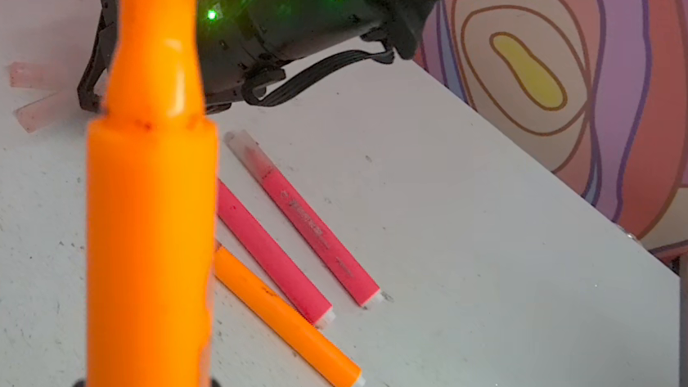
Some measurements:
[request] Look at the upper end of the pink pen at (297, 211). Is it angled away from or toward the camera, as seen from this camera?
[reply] away
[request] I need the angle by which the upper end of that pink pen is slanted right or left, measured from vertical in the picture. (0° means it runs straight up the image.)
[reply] 40° left
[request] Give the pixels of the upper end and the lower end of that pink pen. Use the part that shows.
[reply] (230, 130) and (373, 301)
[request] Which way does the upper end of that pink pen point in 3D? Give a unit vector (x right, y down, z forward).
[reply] [-0.66, -0.73, 0.18]
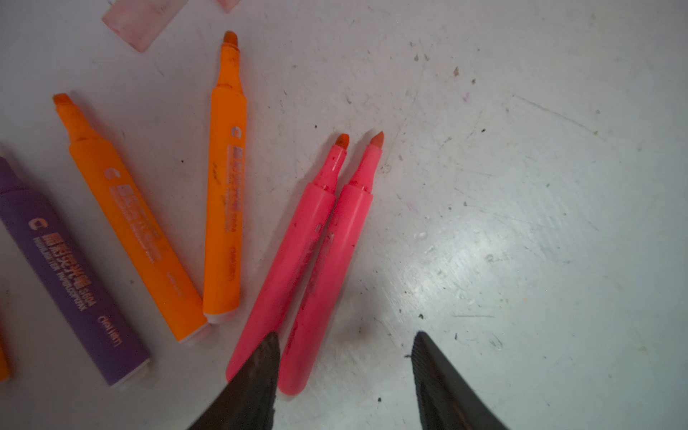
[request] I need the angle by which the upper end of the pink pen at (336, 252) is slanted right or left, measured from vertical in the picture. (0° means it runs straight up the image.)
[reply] 20° right
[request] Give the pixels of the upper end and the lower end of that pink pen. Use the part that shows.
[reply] (379, 131) and (286, 394)
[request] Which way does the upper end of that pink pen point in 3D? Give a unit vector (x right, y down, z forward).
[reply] [0.36, -0.93, 0.03]
